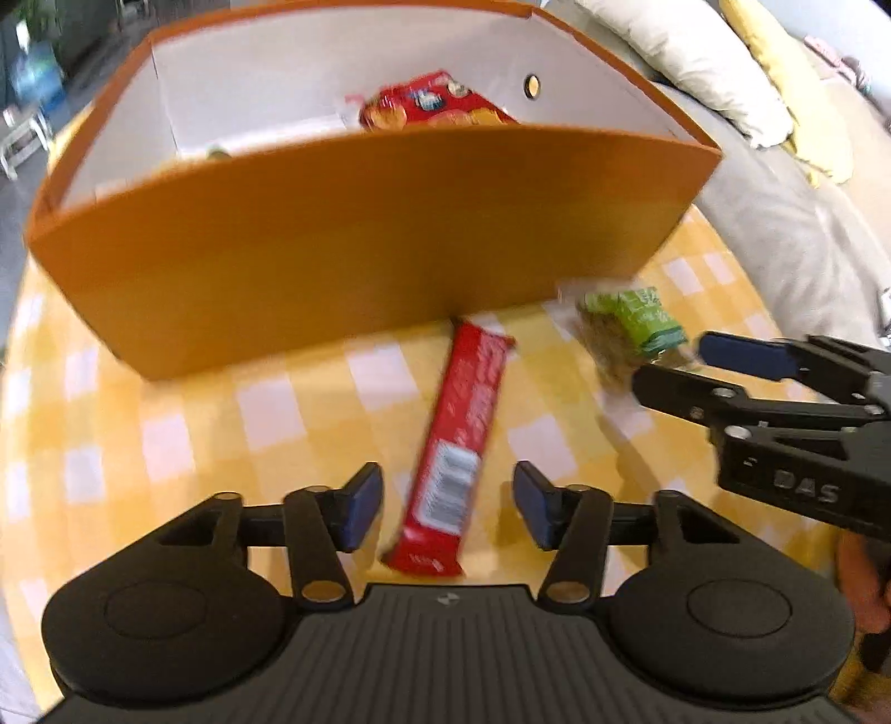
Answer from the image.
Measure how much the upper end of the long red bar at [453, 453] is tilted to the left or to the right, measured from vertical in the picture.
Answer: right by 15°
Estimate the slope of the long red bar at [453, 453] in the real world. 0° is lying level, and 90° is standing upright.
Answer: 0°
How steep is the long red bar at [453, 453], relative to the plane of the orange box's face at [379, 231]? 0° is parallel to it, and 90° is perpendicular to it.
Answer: 57°
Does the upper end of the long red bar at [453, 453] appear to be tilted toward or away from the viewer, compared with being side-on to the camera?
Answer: away
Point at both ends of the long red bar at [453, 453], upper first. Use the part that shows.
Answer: [486, 327] and [418, 577]
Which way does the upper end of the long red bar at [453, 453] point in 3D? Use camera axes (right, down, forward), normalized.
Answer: (0.26, -0.84, 0.47)
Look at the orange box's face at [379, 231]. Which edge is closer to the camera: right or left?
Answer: left
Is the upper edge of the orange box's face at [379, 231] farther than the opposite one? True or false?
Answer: false
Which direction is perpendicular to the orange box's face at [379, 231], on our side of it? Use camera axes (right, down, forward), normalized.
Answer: (0.31, 0.86, -0.41)
